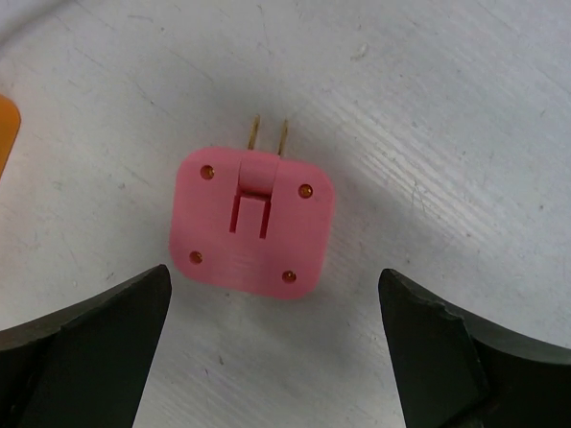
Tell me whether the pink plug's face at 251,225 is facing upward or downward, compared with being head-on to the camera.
down
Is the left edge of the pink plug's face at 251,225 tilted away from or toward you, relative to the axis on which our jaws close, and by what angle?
away by 6 degrees
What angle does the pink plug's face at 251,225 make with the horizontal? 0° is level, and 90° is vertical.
0 degrees
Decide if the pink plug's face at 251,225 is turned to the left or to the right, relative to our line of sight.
left
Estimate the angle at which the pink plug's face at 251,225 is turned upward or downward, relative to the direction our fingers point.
up by 40 degrees
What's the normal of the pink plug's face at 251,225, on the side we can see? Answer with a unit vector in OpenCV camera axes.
[-0.11, 0.14, -0.98]
